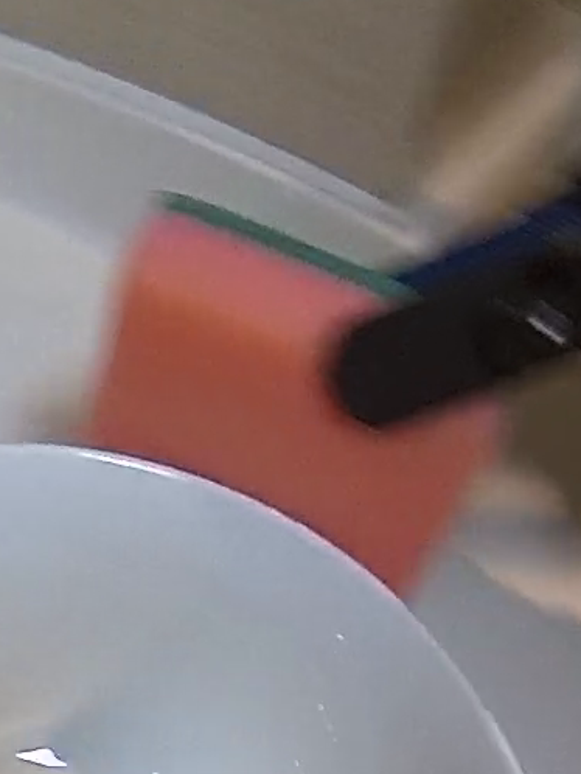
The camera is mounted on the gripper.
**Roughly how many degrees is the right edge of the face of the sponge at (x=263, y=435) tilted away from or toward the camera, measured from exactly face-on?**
3° away.

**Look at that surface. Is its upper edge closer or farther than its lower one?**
Closer.

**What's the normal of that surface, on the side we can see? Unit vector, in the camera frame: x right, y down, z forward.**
[0.07, 0.17, -0.98]

